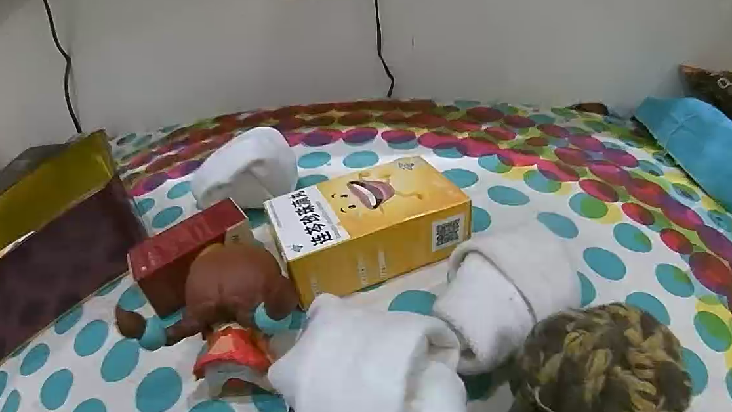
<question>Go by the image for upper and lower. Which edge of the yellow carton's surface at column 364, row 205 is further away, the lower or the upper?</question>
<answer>Upper</answer>
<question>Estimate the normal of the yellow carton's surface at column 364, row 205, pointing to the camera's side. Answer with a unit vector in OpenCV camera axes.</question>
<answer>[-0.09, -0.82, -0.57]</answer>
